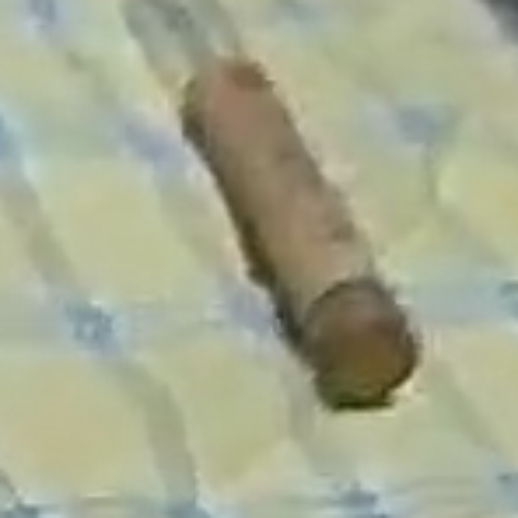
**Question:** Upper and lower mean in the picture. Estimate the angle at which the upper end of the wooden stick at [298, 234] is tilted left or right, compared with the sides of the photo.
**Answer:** 28 degrees left

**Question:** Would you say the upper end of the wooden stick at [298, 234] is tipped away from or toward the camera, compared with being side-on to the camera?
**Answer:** away

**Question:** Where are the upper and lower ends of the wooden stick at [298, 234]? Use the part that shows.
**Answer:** [204, 62] and [387, 408]

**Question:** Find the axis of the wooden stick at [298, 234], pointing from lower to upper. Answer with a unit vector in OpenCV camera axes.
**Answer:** [-0.29, -0.59, 0.75]

